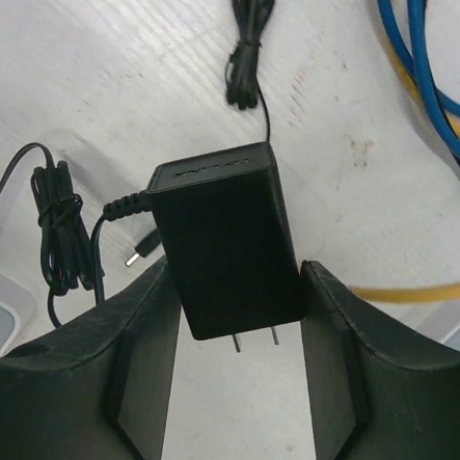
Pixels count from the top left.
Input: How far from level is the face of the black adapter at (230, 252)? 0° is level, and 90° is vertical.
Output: 10 degrees
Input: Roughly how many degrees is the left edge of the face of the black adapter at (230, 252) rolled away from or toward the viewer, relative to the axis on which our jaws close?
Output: away from the viewer by 1 degree
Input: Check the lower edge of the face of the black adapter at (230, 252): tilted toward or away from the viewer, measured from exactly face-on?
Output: away from the viewer
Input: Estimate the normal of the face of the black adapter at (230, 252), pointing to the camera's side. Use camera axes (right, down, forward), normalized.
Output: (-0.06, 0.37, -0.93)
